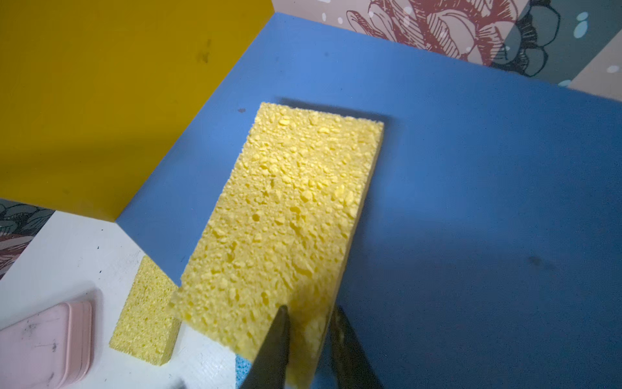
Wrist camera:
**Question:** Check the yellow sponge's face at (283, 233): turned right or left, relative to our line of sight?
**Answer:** Left.

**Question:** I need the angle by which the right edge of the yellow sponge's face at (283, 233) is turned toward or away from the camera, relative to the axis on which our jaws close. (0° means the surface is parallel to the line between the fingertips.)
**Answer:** 12 degrees toward.

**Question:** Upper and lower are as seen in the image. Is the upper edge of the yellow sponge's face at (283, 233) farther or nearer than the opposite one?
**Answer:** Farther.

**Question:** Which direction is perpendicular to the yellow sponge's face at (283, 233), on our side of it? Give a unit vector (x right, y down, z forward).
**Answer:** [-0.19, -0.33, -0.92]

